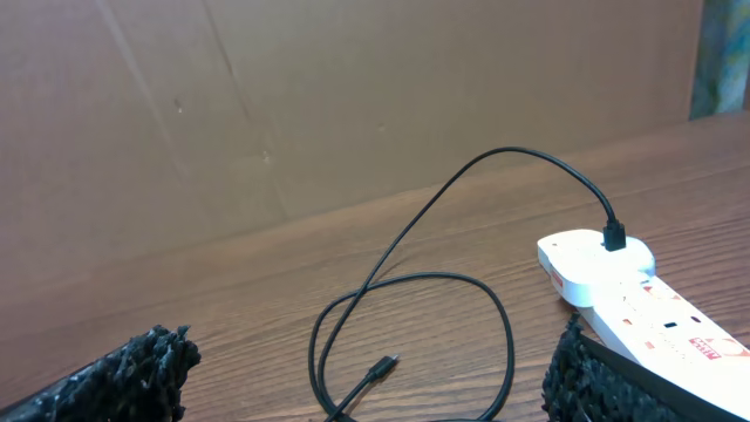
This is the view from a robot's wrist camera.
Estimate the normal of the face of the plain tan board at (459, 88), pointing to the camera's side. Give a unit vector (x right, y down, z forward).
x=0.02, y=0.42, z=-0.91
